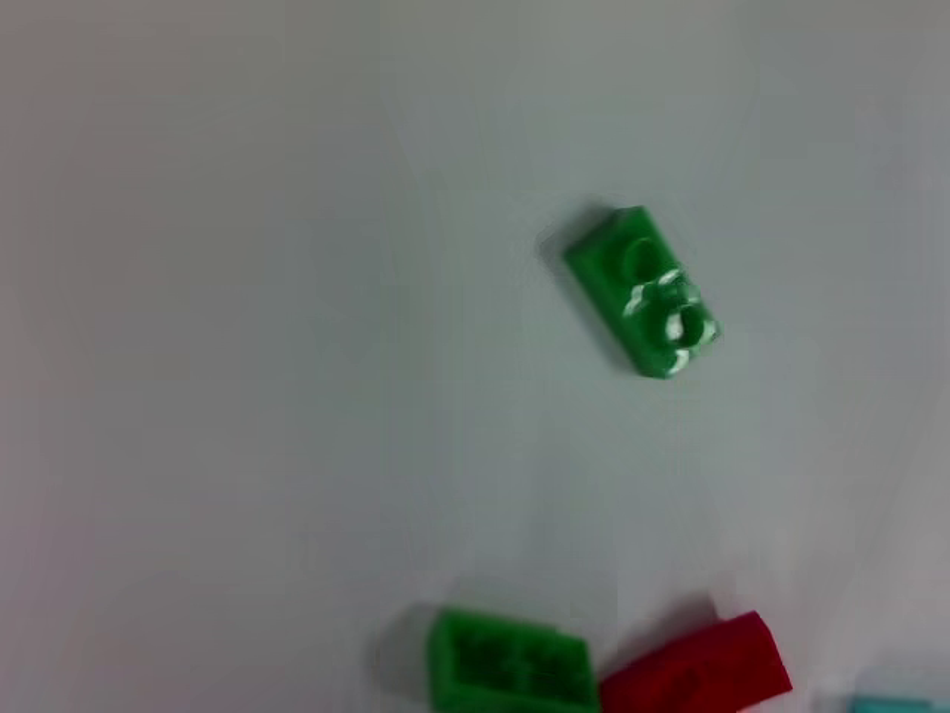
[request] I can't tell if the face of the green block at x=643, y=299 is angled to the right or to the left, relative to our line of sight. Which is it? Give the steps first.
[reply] Normal (right, down, forward): (0.28, 0.10, -0.95)
Result: right
